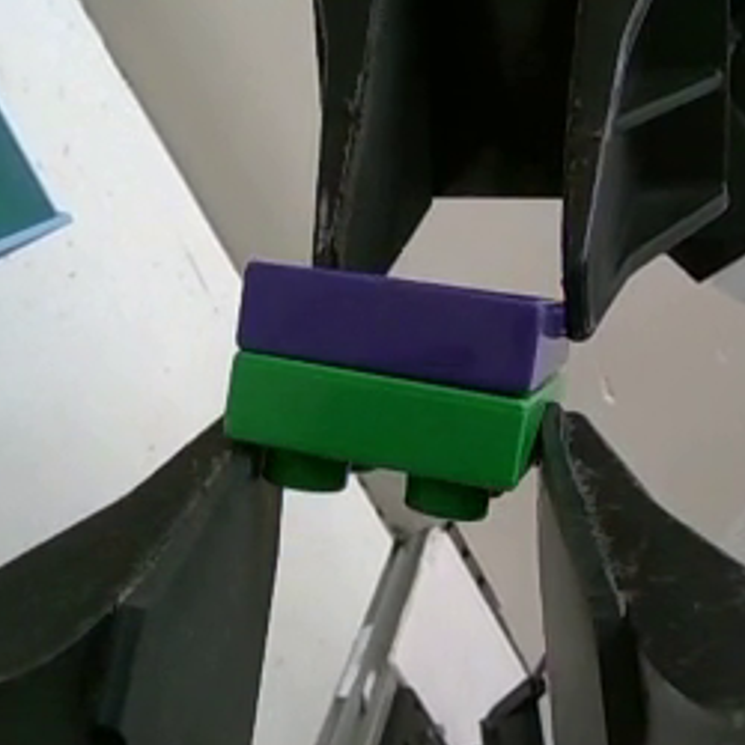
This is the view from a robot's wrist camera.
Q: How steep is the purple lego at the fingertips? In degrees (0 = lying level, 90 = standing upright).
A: 57 degrees
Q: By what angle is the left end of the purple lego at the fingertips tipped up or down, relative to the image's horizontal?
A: up by 9 degrees
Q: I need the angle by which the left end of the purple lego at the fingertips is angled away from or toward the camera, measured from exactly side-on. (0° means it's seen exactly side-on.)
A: away from the camera by 12 degrees
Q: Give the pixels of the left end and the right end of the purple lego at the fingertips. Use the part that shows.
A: column 240, row 305 and column 565, row 354
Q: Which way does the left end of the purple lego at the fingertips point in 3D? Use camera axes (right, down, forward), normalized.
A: [-0.96, -0.15, 0.23]
